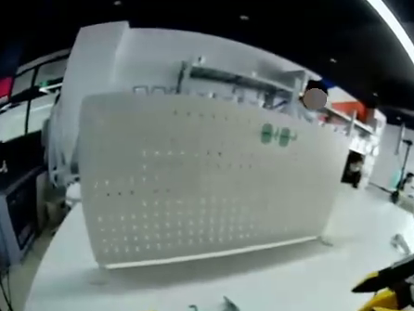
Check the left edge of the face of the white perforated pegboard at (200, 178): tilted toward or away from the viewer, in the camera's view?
toward the viewer
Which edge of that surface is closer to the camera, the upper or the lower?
the upper edge
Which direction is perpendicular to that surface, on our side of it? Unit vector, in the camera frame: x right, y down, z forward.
(0.26, 0.16, -0.95)
